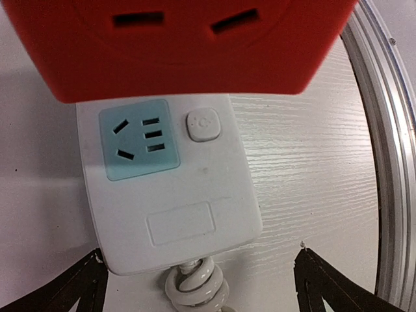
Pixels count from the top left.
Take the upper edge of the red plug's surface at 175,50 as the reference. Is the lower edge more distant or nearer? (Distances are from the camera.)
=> more distant
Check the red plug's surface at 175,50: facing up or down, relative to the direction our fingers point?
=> down
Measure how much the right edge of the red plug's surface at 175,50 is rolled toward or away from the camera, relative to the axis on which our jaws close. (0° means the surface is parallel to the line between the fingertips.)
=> 4 degrees away from the camera
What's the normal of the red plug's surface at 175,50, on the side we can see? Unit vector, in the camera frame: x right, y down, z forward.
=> (0.07, 0.91, -0.40)
